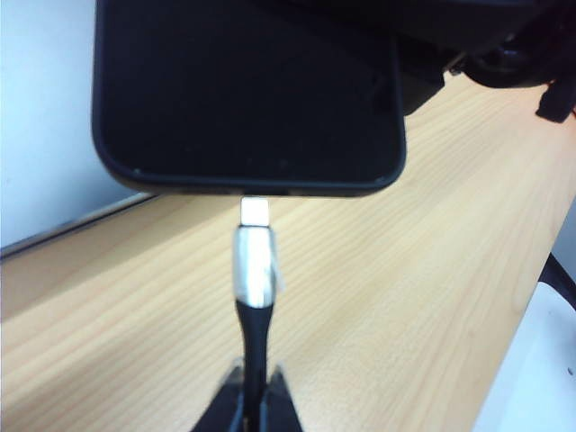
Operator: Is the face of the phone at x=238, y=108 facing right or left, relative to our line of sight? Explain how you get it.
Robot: Normal (right, down, forward): (0.25, -0.21, -0.95)
Result: right
